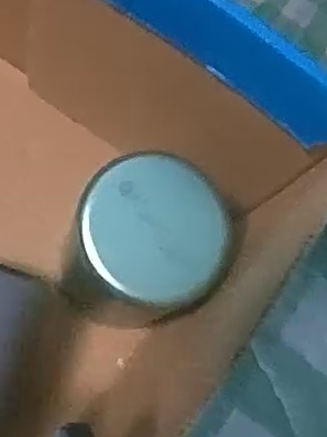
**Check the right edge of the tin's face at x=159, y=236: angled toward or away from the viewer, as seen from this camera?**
Away.

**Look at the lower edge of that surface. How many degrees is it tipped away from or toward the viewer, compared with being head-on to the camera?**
11° toward.

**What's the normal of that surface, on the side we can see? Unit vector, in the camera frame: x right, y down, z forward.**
x=0.19, y=-0.22, z=-0.96

